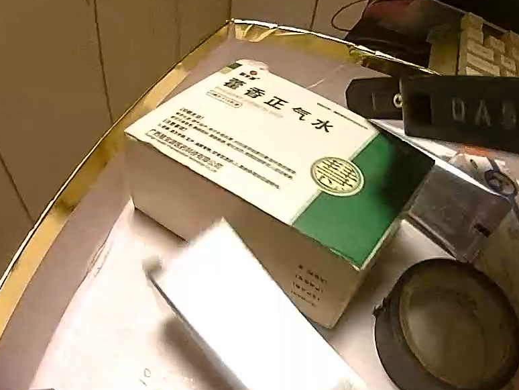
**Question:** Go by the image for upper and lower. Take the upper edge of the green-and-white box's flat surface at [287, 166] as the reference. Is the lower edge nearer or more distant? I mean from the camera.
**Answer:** nearer

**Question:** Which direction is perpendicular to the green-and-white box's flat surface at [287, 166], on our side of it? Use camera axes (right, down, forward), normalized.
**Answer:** x=0.08, y=-0.66, z=-0.74

